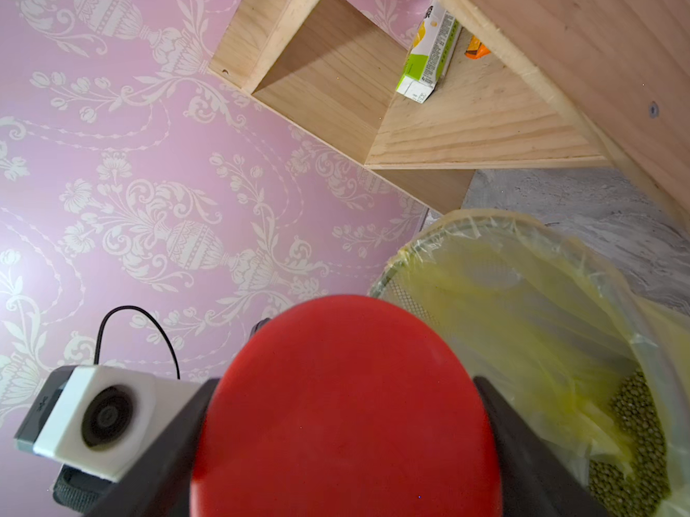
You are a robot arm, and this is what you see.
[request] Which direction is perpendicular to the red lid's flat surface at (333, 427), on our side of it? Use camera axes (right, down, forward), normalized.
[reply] [0.02, -0.41, -0.91]
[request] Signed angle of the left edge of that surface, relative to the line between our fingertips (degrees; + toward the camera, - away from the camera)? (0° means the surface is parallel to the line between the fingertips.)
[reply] 1
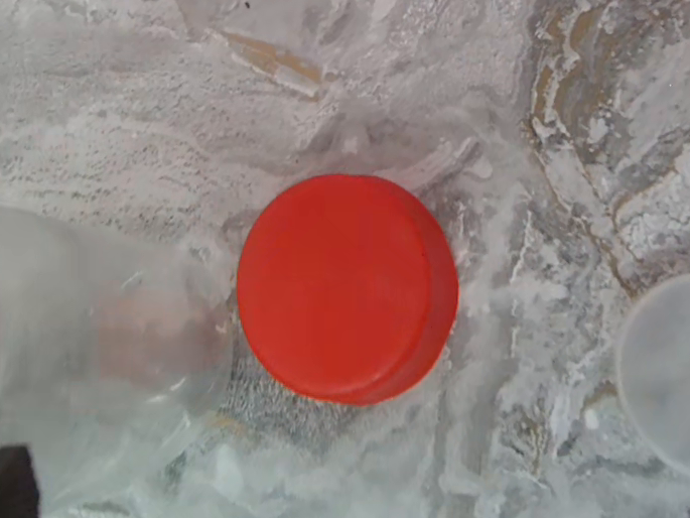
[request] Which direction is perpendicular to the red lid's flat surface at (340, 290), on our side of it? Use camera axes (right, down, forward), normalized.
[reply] [-0.25, -0.08, -0.96]
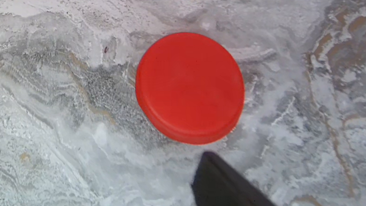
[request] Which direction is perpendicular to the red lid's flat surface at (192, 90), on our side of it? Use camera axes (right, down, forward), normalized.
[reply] [0.07, -0.08, -0.99]
